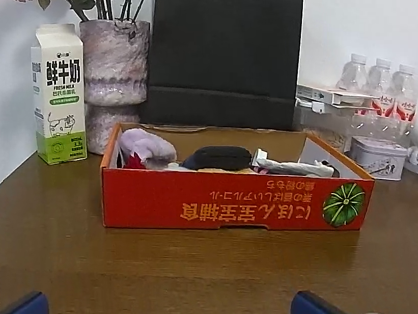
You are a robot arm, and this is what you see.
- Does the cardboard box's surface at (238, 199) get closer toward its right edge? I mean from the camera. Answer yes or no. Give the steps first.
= Normal (right, down, forward): [0.14, 0.35, -0.93]
Result: no
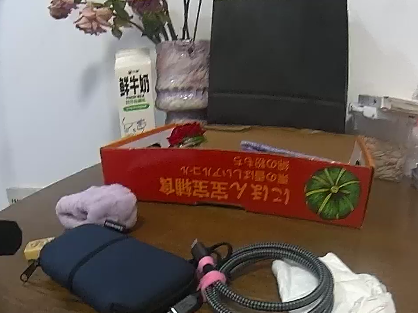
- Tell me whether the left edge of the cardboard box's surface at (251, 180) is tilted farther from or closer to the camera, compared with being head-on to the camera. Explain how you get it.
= Normal (right, down, forward): [-0.35, 0.25, -0.90]
Result: farther
